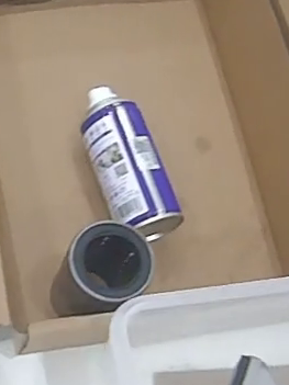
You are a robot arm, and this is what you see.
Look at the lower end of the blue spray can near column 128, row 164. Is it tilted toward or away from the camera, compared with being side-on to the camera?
toward
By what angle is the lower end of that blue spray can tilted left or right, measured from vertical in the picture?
right by 22°
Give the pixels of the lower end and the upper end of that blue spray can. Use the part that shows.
column 157, row 239 and column 96, row 86
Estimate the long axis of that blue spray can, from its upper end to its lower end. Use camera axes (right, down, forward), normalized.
x=0.36, y=0.87, z=-0.34
